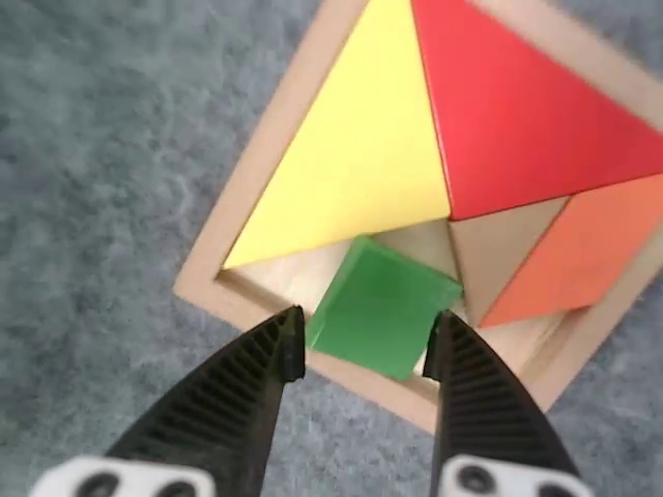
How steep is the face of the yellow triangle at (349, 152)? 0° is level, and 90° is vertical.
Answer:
2 deg
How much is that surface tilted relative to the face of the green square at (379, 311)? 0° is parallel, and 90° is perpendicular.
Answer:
3 deg
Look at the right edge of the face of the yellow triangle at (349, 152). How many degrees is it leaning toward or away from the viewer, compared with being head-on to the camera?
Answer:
toward by 2 deg
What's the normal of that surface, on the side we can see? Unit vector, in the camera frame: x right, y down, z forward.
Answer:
x=-0.08, y=0.22, z=-0.97
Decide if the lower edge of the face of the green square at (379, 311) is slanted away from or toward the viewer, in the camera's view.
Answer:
away
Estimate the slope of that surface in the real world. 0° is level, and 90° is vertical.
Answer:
1 deg
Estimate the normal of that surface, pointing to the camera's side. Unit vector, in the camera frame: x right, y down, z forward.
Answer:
x=-0.04, y=0.24, z=-0.97
